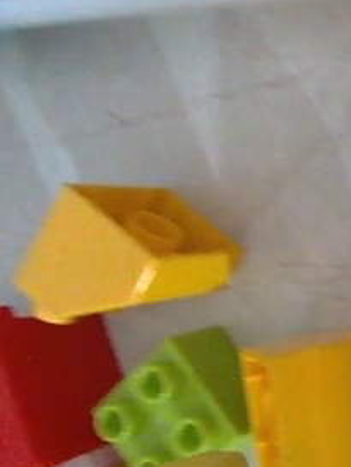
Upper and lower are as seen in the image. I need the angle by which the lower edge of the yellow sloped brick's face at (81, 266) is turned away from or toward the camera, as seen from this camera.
away from the camera by 5°
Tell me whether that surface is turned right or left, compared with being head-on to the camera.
left
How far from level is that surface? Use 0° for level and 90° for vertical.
0°
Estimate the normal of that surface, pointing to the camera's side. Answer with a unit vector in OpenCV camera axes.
x=-0.67, y=0.02, z=-0.74
